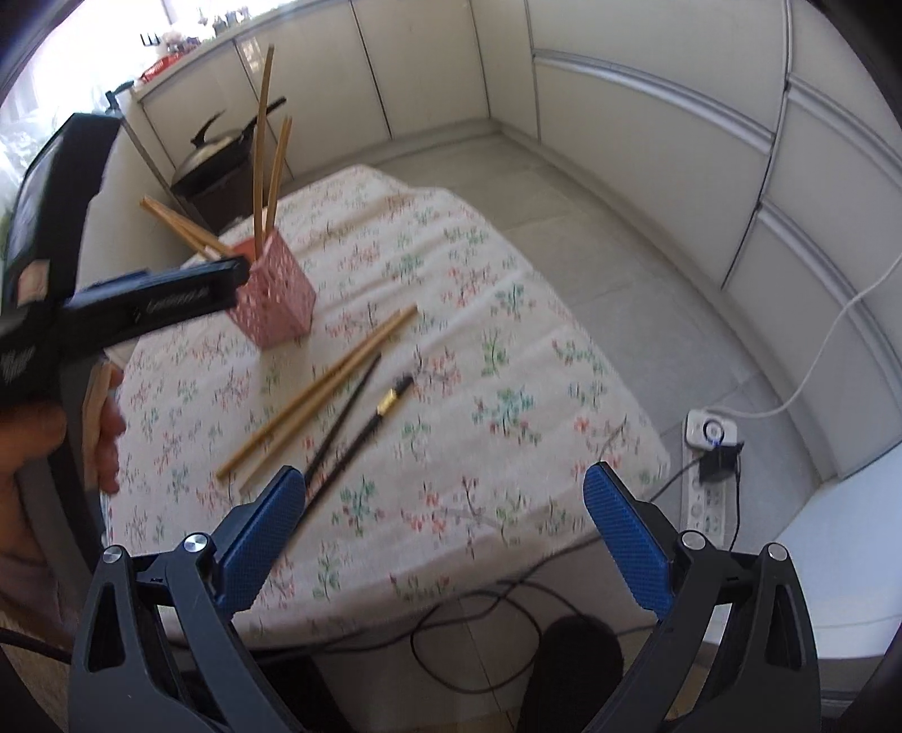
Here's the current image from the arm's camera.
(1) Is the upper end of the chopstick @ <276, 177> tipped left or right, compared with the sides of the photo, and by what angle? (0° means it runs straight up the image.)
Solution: 9 degrees right
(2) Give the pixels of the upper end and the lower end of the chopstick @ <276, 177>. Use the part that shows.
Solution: <288, 116> and <268, 239>
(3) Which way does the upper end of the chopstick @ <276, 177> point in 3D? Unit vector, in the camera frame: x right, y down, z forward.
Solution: (0.19, -0.90, -0.39)
